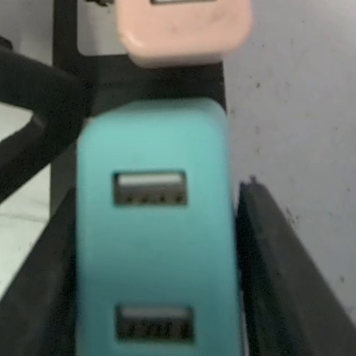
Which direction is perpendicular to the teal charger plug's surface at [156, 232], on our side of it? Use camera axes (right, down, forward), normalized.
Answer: [-0.09, 0.22, -0.97]
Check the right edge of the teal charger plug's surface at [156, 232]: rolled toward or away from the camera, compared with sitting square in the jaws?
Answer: toward
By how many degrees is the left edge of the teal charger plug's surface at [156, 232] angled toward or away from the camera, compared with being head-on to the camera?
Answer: 8° away
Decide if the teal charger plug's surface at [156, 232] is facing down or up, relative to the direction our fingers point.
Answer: up
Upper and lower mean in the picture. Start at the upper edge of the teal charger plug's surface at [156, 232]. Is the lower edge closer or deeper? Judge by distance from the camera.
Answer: deeper
